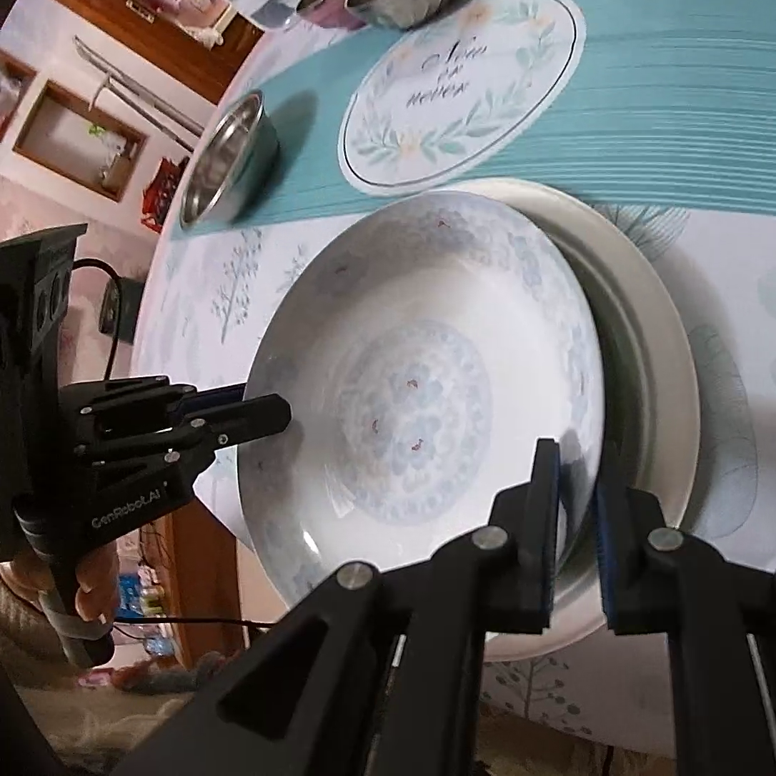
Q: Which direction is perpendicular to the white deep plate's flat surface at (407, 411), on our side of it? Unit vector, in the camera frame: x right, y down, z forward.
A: x=-0.64, y=-0.15, z=-0.75
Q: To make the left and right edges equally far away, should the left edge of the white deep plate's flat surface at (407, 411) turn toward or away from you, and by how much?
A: turn it 38 deg toward me
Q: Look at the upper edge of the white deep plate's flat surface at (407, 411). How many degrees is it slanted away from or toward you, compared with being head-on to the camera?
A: 8 deg away
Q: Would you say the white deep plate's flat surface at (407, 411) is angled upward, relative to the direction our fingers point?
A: yes
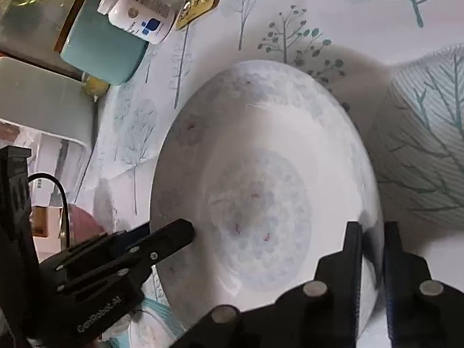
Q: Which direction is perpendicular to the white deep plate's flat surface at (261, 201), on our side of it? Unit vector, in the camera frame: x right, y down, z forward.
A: x=-0.75, y=-0.08, z=-0.65
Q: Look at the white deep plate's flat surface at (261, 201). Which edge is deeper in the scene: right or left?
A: left
